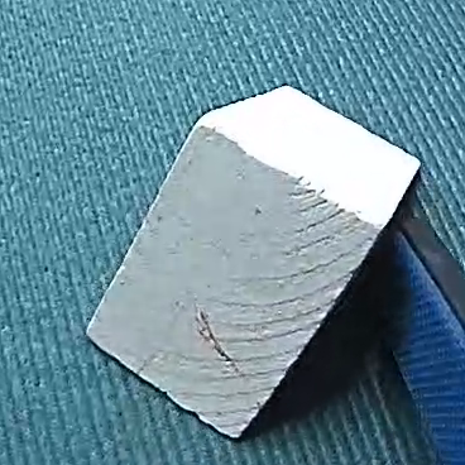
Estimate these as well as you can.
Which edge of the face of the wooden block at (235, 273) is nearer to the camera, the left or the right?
right
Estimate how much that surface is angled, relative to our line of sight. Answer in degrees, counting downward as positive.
19
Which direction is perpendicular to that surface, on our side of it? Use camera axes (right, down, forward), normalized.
x=-0.33, y=0.26, z=-0.91
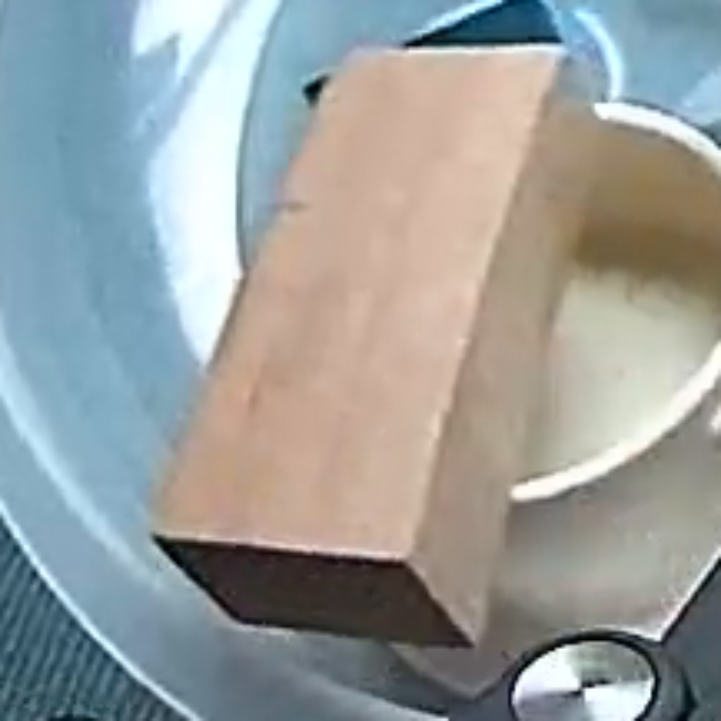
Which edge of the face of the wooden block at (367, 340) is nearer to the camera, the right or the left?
right
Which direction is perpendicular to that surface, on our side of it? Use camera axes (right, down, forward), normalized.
x=-0.43, y=-0.61, z=-0.67
